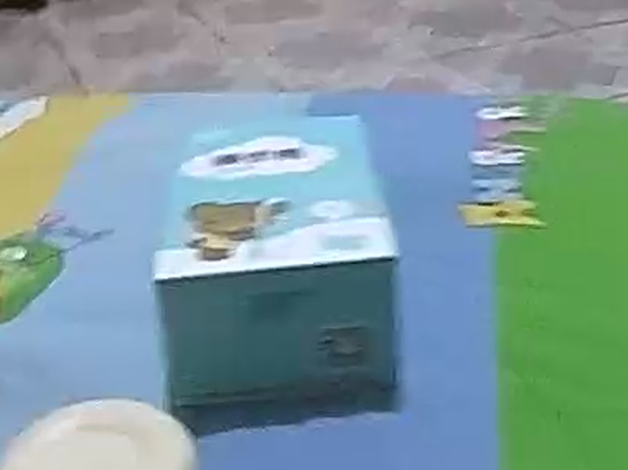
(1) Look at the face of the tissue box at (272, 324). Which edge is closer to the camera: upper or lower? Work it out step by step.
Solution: Normal (right, down, forward): x=0.04, y=0.44, z=-0.90
Result: The upper edge
